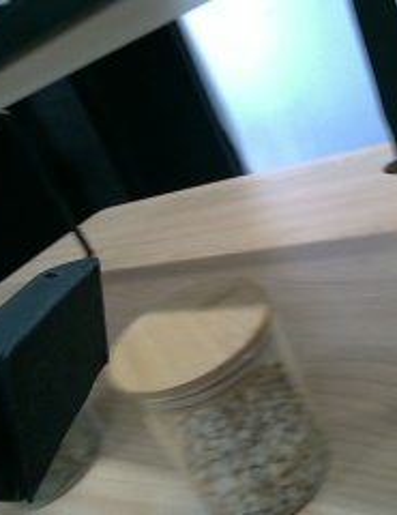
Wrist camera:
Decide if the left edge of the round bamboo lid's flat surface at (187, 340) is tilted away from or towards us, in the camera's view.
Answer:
Away from us.
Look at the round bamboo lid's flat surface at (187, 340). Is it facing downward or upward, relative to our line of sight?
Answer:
Upward.
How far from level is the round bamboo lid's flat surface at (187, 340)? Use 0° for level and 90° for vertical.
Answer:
0°.
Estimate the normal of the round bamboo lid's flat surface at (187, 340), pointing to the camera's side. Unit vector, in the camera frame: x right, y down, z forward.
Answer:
(-0.41, -0.83, -0.37)
